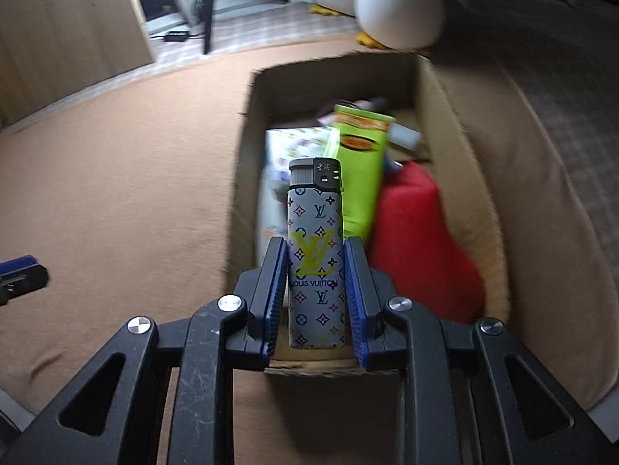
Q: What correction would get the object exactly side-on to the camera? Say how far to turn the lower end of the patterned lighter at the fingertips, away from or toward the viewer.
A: turn it 11 degrees away from the viewer
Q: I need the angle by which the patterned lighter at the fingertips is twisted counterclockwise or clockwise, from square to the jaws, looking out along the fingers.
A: 0 degrees
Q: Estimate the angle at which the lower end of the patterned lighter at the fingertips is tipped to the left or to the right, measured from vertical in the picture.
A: 0 degrees
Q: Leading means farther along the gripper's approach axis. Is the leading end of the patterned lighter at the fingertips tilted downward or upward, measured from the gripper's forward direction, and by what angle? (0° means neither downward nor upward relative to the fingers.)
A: 49 degrees up
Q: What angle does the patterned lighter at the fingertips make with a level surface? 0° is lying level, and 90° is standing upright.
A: 9 degrees
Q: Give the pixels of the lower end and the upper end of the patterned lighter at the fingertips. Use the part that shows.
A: (317, 348) and (315, 157)
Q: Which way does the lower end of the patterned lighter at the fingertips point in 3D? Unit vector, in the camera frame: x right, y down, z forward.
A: x=0.00, y=0.97, z=-0.24
